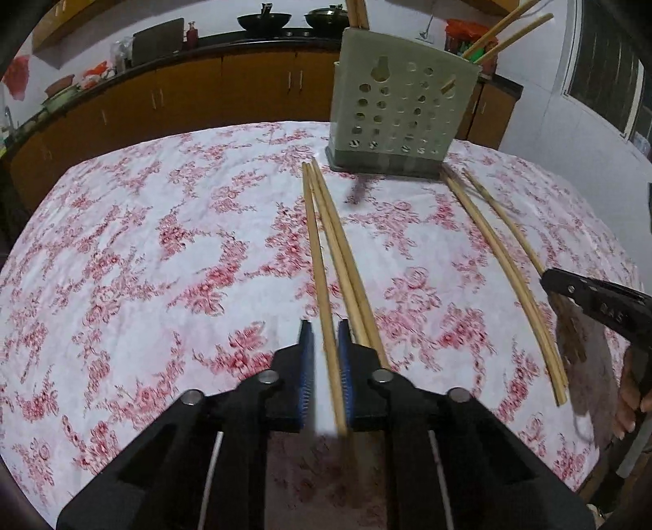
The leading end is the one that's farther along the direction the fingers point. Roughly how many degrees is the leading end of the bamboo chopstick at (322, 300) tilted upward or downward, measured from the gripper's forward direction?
35° up
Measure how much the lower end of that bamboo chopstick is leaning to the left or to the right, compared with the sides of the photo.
8° right
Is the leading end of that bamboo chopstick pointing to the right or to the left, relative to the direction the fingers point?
left
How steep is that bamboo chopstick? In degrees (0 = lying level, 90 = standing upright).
1°
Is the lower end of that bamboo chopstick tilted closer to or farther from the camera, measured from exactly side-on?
closer
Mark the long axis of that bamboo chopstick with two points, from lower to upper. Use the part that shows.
(344, 436) and (303, 162)
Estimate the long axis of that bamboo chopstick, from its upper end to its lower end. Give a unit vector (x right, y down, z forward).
[0.13, 0.77, -0.62]
